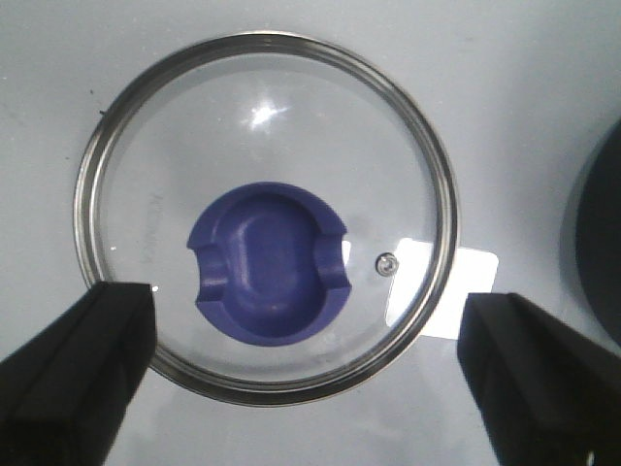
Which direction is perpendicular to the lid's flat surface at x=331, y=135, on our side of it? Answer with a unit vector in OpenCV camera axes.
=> [0.05, 0.26, -0.96]
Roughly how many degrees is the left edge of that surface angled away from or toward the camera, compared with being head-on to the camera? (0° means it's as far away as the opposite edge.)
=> 6 degrees toward
